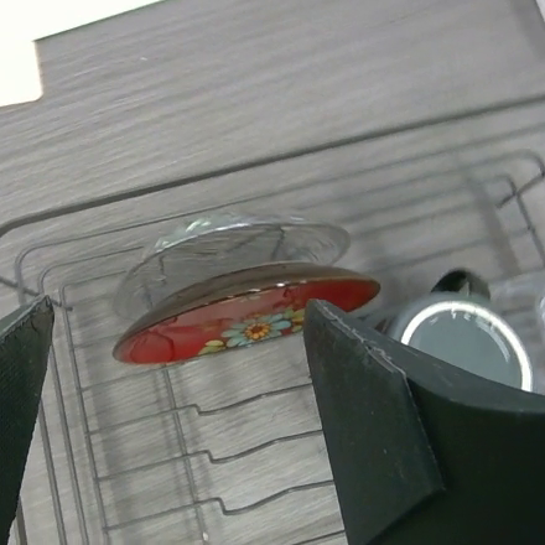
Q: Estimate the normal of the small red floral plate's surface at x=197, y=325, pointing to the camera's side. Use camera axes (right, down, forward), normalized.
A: [0.37, 0.89, -0.27]
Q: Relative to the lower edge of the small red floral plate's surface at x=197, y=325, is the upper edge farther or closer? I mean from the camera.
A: closer
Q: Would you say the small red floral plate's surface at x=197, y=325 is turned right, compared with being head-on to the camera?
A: yep
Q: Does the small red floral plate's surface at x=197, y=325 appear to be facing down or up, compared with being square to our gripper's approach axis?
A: down
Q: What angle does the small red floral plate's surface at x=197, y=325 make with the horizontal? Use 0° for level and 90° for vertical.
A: 83 deg
